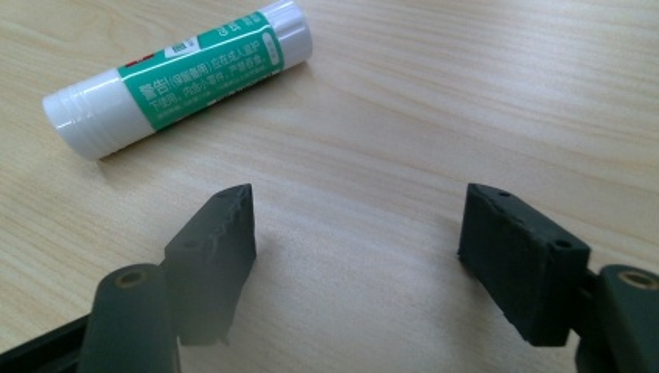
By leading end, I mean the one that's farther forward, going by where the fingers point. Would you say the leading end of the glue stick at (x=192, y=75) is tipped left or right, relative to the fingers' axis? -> right
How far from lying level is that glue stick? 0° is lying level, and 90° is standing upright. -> 1 degree
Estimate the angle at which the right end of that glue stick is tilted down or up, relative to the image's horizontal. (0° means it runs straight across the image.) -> up by 25 degrees
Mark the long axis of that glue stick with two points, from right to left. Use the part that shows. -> (x=306, y=22) and (x=61, y=136)
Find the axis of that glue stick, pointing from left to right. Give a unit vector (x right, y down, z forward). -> (0.83, -0.51, 0.25)
